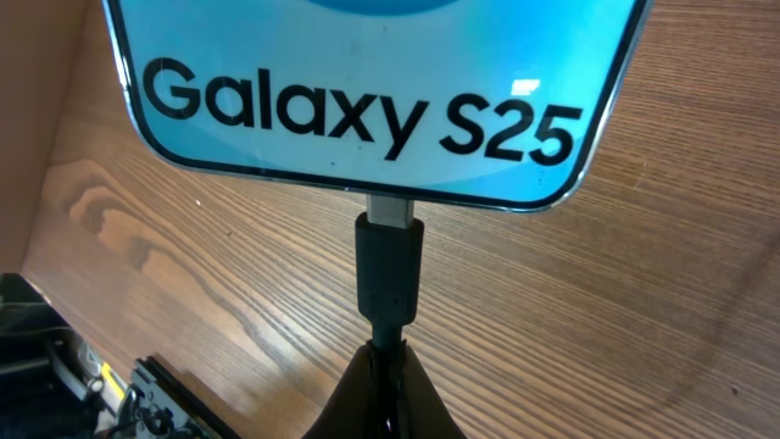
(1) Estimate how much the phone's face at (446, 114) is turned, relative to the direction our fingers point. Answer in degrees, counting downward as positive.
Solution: 2
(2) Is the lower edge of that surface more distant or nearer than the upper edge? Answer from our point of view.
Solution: more distant
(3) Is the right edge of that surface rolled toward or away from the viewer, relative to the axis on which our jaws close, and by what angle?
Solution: 6 degrees toward
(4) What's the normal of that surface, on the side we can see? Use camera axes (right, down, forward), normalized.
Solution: (-0.10, 0.45, -0.89)
